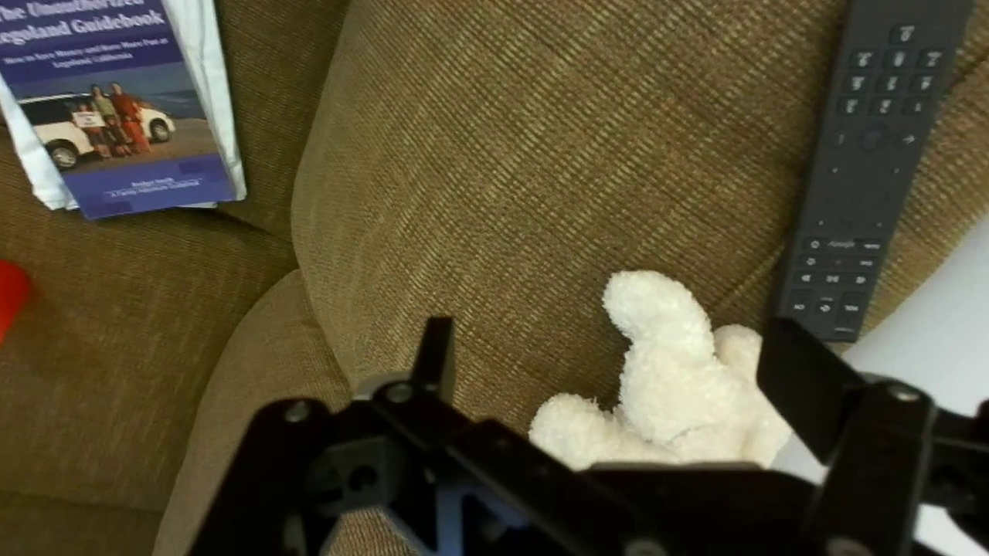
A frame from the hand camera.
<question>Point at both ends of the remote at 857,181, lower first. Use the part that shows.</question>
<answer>810,337 and 911,0</answer>
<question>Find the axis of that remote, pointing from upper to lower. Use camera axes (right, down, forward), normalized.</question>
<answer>x=-0.04, y=0.92, z=0.40</answer>
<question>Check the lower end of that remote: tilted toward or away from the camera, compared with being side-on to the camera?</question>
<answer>away</answer>
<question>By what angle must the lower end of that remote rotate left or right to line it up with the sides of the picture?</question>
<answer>turn it 17° right</answer>
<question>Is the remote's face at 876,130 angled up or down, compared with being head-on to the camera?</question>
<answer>down</answer>
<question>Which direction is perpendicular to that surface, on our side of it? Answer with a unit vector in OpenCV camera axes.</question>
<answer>x=-0.14, y=0.37, z=-0.92</answer>
